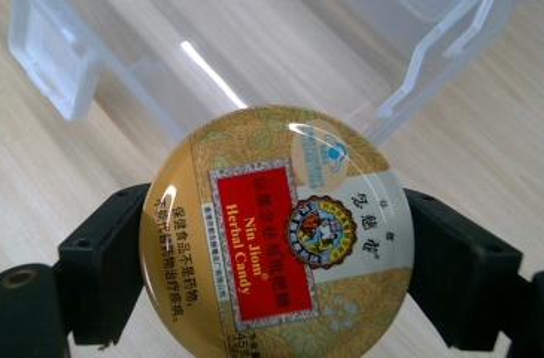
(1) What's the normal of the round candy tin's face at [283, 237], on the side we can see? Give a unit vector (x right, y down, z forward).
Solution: (0.10, -0.08, -0.99)
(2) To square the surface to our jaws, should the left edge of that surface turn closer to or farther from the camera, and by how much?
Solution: Turn it 1 degree closer to the camera
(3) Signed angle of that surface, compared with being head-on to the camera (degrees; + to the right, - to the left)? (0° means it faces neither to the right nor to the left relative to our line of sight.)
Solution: 8
